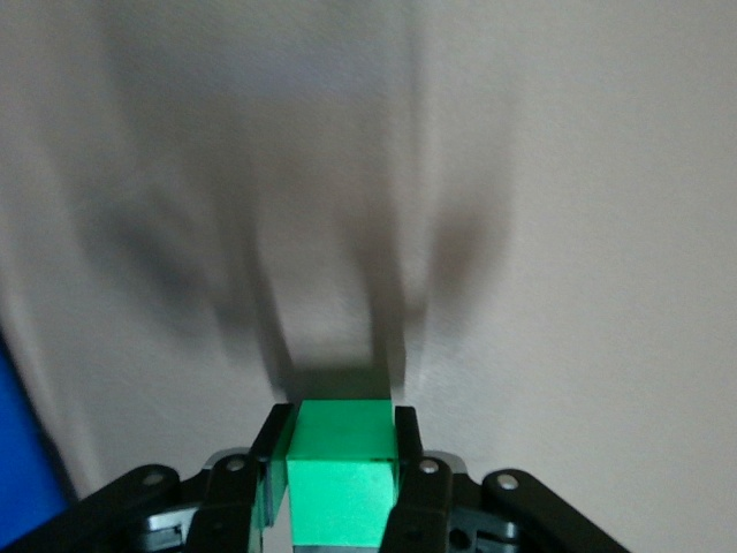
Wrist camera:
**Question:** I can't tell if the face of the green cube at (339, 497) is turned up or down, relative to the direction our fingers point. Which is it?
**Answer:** down

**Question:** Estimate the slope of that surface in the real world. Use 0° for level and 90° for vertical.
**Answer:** 9 degrees

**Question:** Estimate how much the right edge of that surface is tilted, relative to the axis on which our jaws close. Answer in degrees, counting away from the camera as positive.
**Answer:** -1

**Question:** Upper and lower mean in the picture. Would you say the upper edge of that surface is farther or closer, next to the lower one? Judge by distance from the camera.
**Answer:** closer

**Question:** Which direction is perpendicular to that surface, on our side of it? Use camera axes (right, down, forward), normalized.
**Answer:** [-0.02, 0.24, -0.97]

